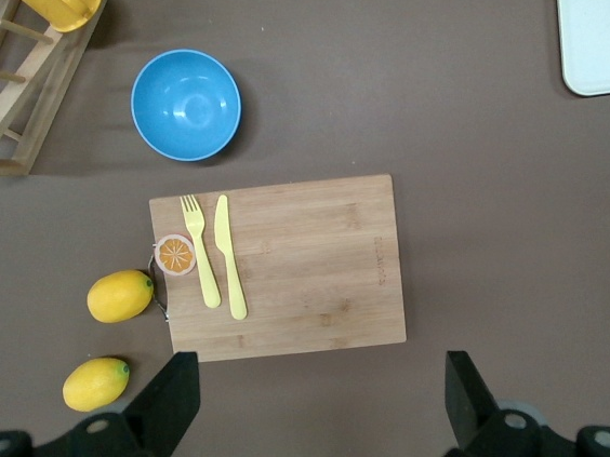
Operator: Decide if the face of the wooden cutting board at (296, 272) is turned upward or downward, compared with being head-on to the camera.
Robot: Down
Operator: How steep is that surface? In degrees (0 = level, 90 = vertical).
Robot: 1 degree
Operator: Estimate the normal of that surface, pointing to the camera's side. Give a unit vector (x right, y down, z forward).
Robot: x=-0.09, y=0.17, z=-0.98
